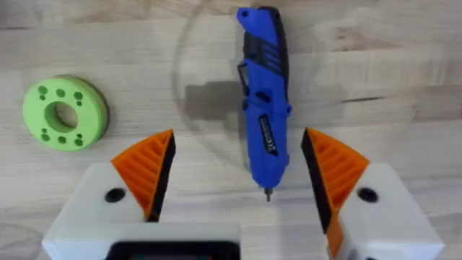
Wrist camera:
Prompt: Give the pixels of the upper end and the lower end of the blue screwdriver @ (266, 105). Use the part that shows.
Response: (262, 5) and (270, 201)

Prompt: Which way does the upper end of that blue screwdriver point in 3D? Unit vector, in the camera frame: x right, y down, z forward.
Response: [-0.07, -0.96, -0.26]

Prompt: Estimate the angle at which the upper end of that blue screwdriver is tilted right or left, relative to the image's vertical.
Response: 2° left

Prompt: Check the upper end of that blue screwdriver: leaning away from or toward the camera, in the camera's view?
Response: toward

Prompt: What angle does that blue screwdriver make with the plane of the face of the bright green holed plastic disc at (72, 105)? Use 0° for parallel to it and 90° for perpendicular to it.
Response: 4°

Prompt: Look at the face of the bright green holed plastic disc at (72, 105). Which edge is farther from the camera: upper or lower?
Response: lower

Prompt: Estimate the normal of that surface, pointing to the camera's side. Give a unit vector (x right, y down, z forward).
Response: [0.01, 0.33, -0.94]

